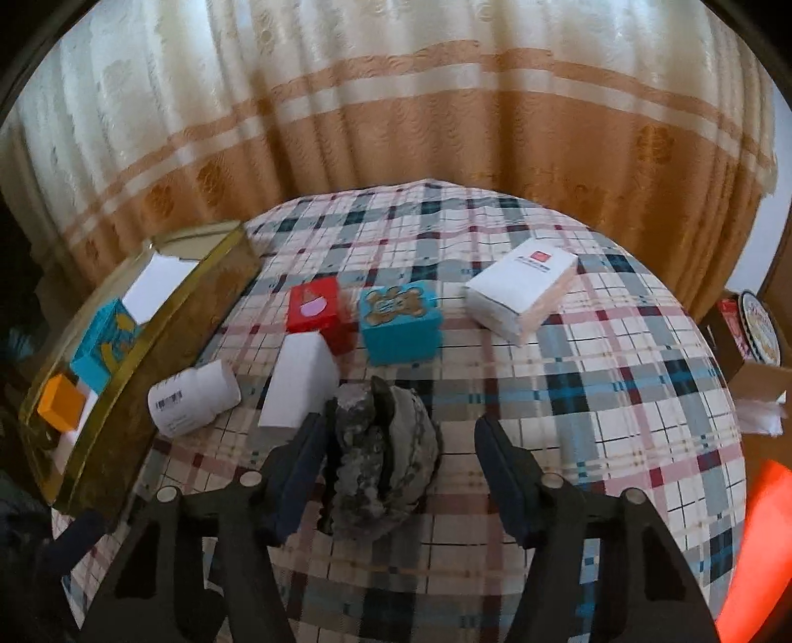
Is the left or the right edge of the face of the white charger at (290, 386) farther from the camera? The left edge
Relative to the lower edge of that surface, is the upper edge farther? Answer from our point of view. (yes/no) Yes
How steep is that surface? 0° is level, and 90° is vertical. 2°
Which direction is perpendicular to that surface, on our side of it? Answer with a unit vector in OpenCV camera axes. [-0.15, -0.70, -0.70]
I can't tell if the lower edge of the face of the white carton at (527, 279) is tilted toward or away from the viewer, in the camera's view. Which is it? Toward the viewer
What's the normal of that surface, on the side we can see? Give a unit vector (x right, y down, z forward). [-0.20, -0.69, -0.70]
